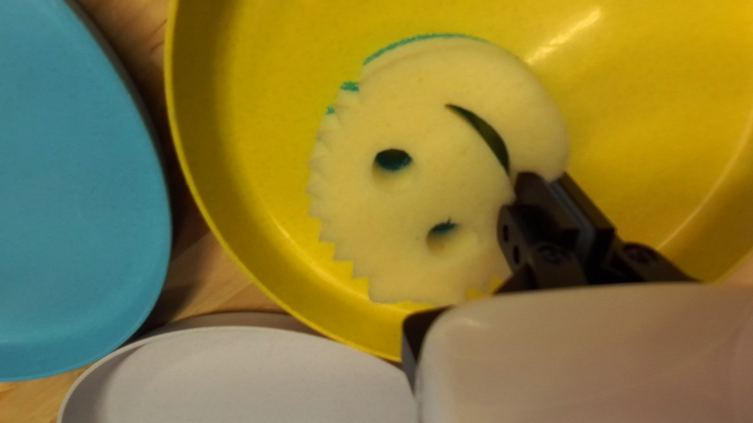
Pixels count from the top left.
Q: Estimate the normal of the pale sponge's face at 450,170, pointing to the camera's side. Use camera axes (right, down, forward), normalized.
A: x=-0.05, y=0.45, z=-0.89
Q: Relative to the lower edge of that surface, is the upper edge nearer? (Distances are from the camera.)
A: Yes
